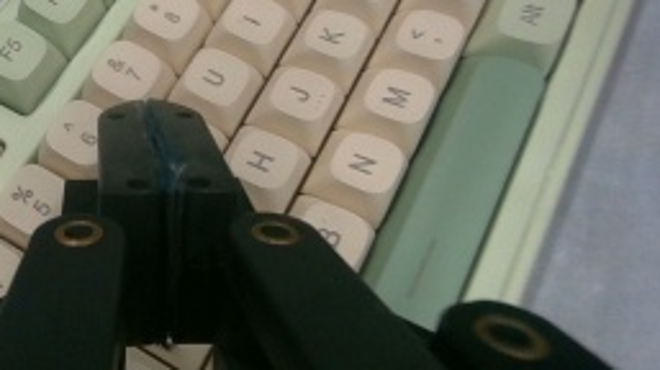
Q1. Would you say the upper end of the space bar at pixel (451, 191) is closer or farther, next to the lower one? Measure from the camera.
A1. Farther

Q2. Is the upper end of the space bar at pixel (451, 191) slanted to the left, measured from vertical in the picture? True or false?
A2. False

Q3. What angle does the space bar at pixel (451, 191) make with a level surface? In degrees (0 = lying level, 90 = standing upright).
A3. 0 degrees

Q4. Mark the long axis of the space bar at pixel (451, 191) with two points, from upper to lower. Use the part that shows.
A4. (510, 58) and (397, 314)

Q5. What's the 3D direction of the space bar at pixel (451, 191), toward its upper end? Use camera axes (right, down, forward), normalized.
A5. x=0.39, y=-0.80, z=0.46

